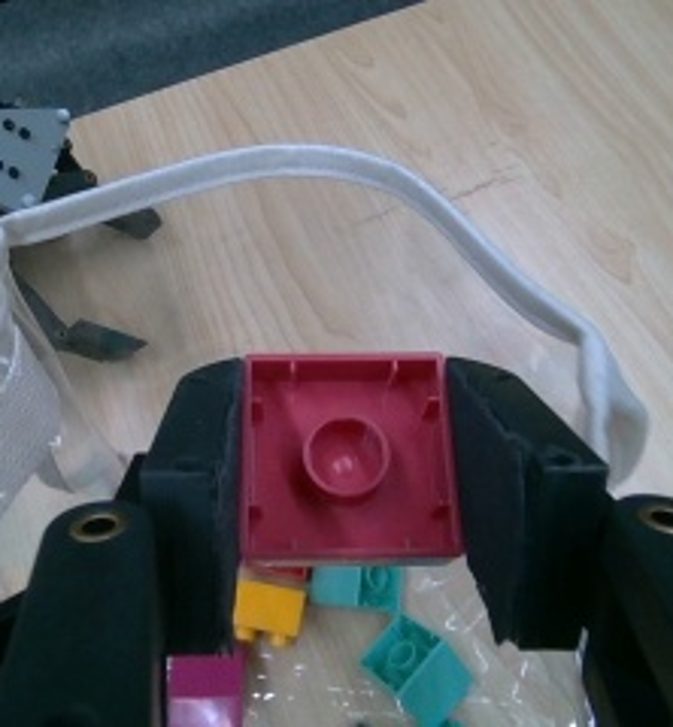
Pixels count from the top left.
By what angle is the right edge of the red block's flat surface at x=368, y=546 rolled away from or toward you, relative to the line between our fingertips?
1° toward

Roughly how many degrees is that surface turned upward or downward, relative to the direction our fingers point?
40° up

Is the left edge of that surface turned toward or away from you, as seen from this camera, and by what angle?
6° toward

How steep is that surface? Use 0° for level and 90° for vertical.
2°

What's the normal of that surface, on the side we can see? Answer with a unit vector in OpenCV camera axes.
x=0.06, y=-0.38, z=-0.93

